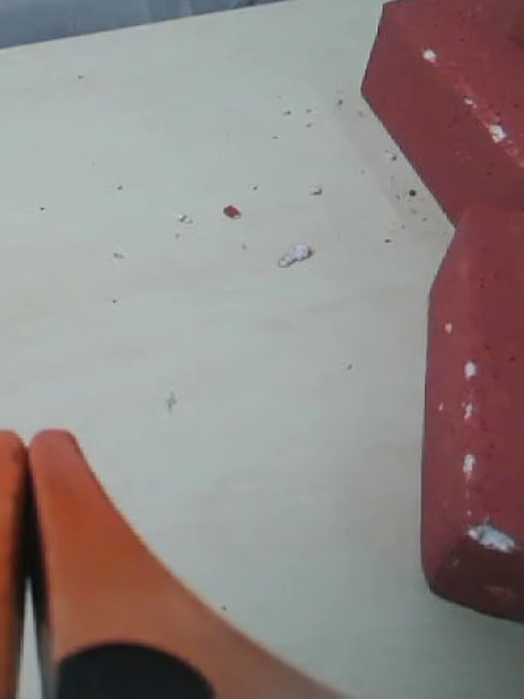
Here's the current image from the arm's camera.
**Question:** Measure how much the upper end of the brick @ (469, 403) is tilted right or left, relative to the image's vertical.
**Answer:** 0 degrees.

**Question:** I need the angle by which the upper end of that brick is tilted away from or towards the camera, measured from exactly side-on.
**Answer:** Away by 33 degrees.

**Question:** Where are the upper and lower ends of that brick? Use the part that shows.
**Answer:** (470, 207) and (468, 610)

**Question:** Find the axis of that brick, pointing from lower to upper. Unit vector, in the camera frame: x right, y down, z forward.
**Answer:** (0.15, -0.82, 0.55)

